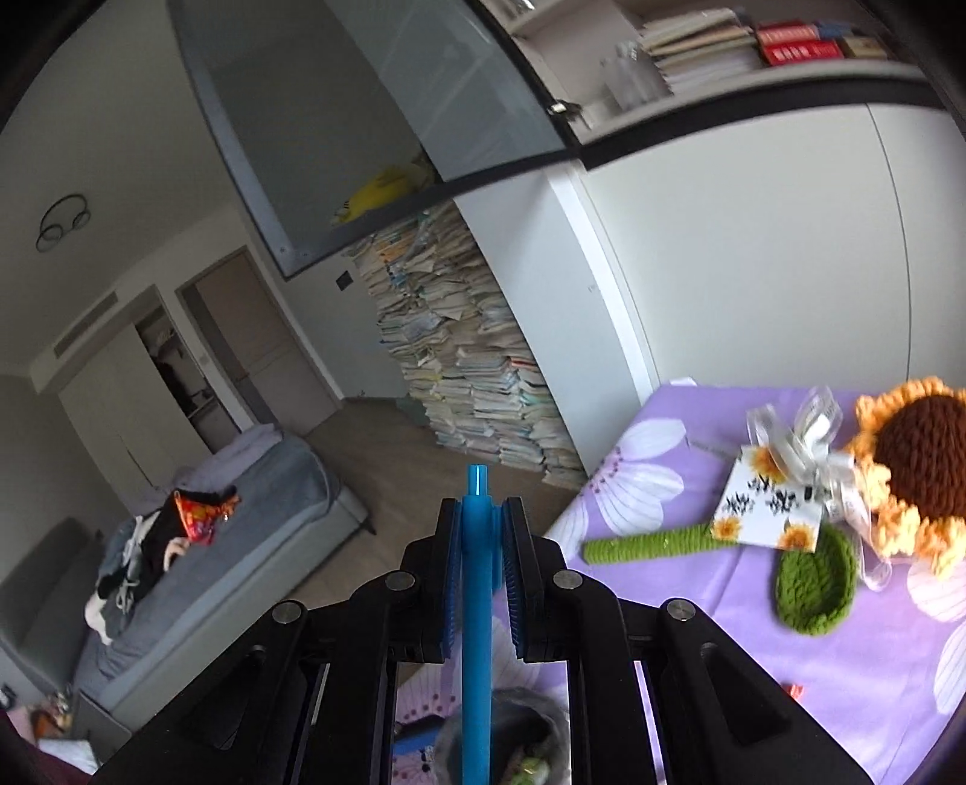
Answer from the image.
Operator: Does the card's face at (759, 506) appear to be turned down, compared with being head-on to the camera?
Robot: no
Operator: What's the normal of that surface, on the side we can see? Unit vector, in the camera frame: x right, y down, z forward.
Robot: x=-0.48, y=-0.84, z=-0.26
